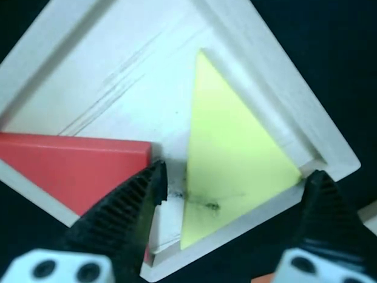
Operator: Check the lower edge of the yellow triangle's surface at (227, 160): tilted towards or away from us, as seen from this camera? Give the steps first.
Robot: Normal (right, down, forward): (0.01, 0.50, -0.86)
Result: Away from us.
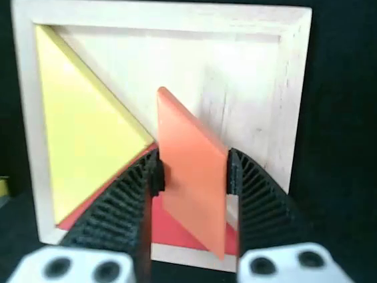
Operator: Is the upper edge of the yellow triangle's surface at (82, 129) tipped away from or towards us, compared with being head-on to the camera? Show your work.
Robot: Normal (right, down, forward): (-0.24, 0.35, -0.91)
Result: Towards us.
